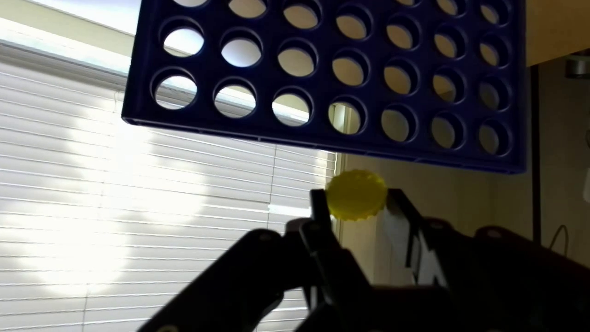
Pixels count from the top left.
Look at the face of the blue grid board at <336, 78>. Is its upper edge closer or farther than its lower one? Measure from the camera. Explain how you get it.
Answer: Normal (right, down, forward): [0.18, -0.13, -0.98]
Result: farther
